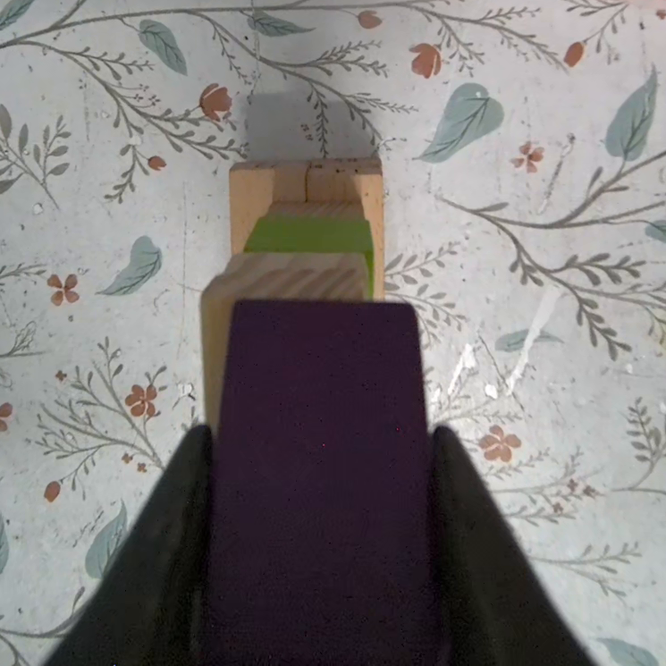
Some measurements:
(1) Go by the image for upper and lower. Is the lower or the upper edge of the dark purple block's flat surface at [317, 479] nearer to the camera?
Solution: lower
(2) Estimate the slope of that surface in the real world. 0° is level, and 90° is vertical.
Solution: 45°
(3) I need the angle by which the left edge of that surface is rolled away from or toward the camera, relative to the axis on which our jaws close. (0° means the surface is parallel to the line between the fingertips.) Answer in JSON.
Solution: {"direction": "toward", "degrees": 2}
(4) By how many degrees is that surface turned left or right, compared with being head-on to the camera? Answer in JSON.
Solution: {"direction": "right", "degrees": 2}
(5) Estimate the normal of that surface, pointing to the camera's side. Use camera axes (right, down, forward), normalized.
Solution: x=0.05, y=-0.36, z=-0.93
